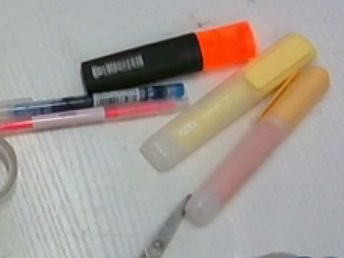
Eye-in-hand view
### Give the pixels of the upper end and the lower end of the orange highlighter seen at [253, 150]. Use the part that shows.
[324, 69] and [191, 221]

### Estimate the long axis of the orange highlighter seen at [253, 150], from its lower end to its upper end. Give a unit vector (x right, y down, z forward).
(0.58, -0.77, 0.27)

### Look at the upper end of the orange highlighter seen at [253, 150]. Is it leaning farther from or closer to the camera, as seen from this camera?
farther

